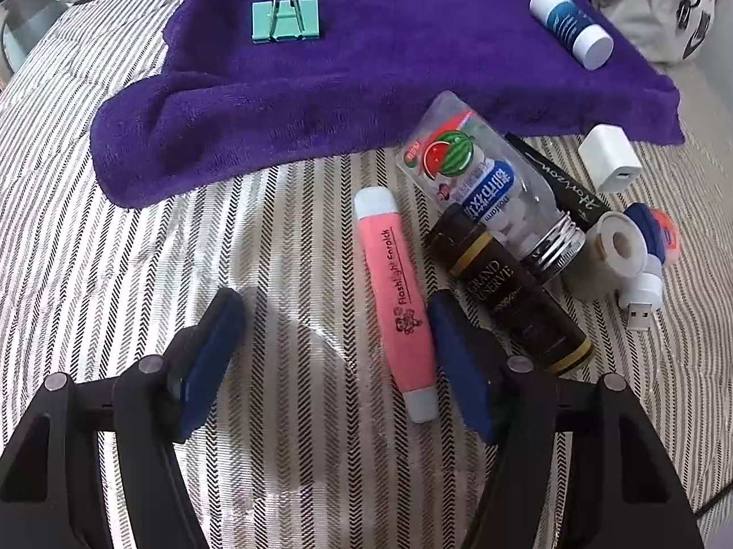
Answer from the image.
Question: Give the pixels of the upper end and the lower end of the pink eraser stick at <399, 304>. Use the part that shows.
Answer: <367, 187> and <427, 421>

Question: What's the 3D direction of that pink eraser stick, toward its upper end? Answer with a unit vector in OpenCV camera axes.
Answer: [-0.23, -0.94, 0.24]

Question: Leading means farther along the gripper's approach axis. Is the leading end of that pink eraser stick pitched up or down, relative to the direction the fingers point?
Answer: Up

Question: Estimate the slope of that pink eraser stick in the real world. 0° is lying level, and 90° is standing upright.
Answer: 3°

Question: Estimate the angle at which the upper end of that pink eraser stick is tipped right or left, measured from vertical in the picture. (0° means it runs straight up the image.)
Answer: Left by 14°

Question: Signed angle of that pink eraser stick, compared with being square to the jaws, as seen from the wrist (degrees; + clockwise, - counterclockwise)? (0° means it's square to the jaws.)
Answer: -15

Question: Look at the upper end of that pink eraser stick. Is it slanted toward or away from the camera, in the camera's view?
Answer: Away from the camera

